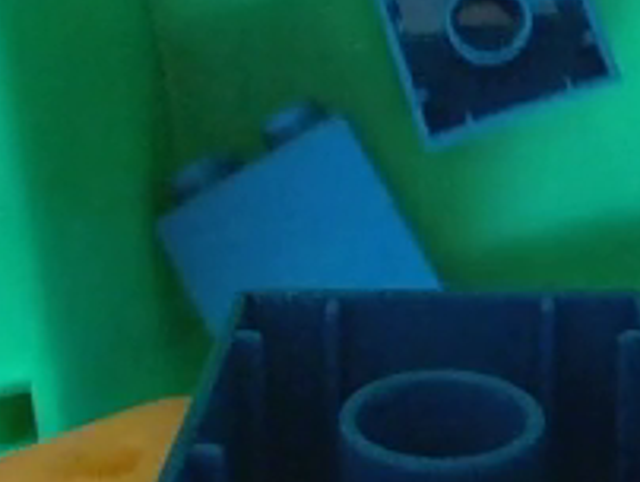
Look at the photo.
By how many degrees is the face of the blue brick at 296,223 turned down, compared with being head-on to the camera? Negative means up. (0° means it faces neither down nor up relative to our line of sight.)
5
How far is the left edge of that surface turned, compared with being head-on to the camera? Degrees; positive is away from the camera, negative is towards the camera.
7
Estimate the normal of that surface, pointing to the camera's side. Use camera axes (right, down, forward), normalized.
(-0.11, 0.10, -0.99)
